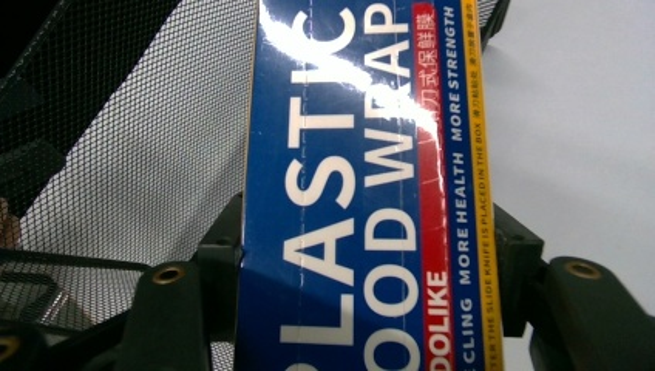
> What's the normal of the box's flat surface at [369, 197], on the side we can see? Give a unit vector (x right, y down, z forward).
x=-0.09, y=-0.19, z=-0.98
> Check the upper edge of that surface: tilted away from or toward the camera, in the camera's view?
away
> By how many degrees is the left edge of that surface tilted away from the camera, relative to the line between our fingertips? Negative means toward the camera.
5
